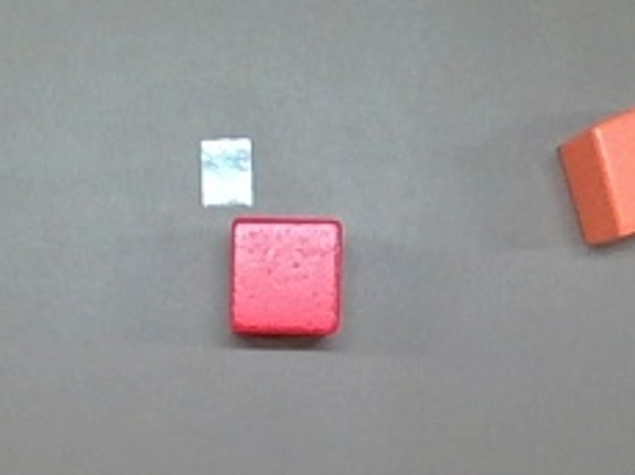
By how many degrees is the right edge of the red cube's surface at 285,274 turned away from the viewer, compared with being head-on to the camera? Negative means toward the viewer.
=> 0
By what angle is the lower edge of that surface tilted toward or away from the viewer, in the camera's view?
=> 4 degrees away
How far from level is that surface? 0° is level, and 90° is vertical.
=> 7 degrees
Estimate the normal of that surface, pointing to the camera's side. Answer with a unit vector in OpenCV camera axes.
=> (0.03, 0.04, -1.00)
